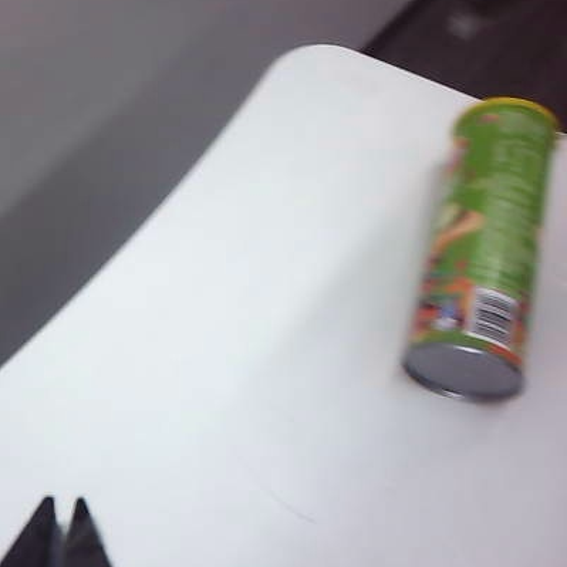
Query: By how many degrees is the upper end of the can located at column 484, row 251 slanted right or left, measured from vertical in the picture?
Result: 9° right.
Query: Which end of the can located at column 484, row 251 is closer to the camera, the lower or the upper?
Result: Lower.
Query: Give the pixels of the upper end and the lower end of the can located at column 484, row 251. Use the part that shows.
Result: column 508, row 98 and column 462, row 398
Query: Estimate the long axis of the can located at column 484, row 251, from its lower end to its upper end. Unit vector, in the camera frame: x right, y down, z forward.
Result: (0.25, -0.84, 0.47)
